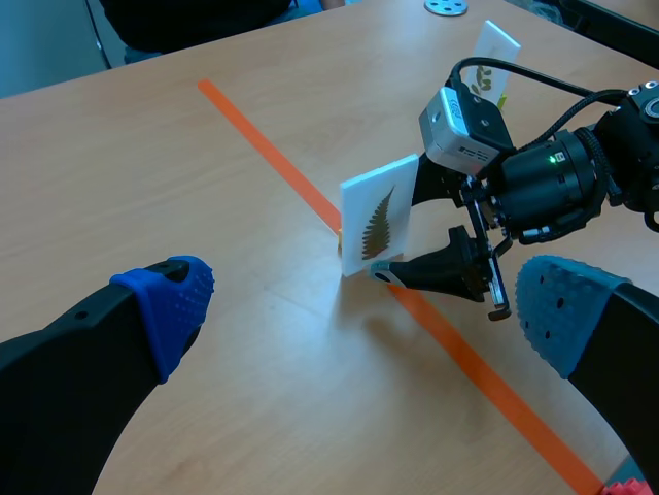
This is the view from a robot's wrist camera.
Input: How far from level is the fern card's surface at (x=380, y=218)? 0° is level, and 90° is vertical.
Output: 88°
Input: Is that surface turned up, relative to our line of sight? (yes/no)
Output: no
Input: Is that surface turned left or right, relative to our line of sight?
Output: right
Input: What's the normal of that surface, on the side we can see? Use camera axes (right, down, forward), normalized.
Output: [0.40, 0.71, -0.58]
